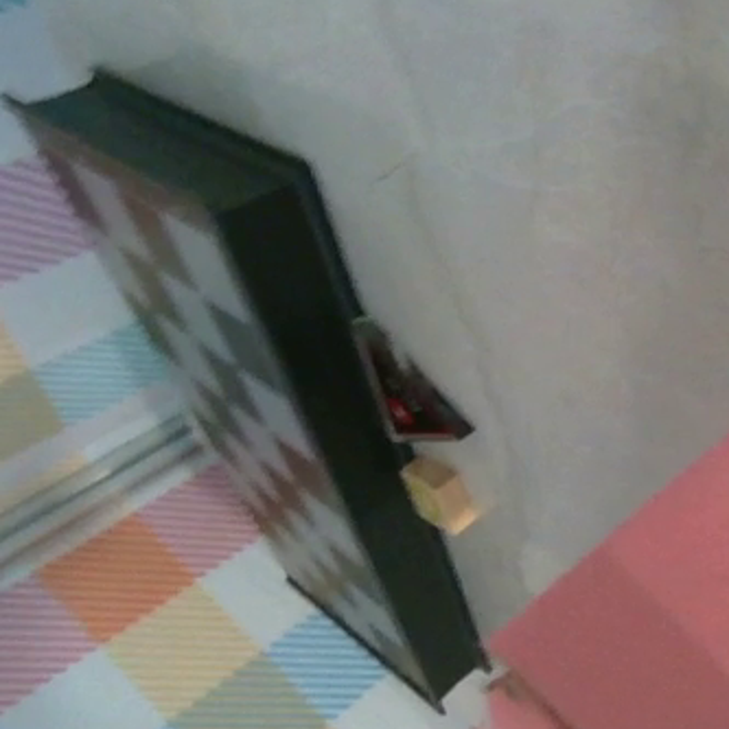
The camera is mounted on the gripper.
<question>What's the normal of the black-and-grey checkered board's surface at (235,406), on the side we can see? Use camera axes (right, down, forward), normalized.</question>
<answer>(-0.79, 0.51, -0.35)</answer>
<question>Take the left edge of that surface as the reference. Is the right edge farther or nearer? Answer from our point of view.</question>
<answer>nearer</answer>
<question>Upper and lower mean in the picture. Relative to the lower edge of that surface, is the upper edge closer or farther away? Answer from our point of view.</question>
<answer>closer</answer>
